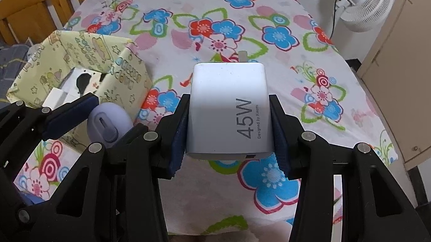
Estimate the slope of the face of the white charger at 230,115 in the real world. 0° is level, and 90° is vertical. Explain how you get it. Normal (right, down, forward): (-0.11, -0.30, -0.95)
Up: (-0.02, -0.43, -0.90)
Result: 10°
